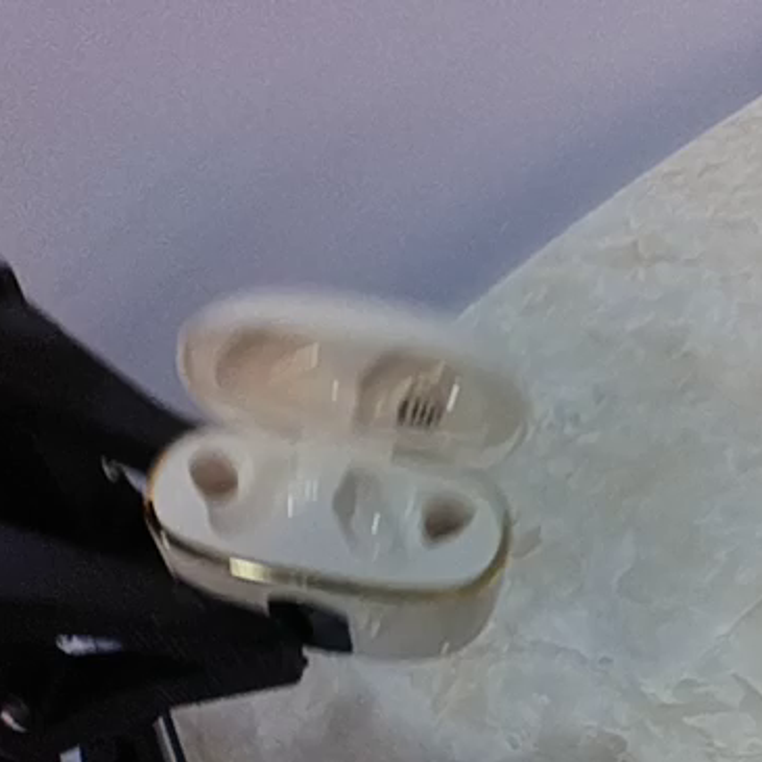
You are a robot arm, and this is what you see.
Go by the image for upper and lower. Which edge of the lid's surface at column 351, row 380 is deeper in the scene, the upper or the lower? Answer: the lower edge
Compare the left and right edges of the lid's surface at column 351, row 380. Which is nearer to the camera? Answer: the right edge
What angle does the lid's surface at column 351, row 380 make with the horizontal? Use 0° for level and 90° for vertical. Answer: 74 deg
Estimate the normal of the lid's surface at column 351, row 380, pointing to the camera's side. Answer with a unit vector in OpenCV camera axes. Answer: x=-0.24, y=0.54, z=-0.81
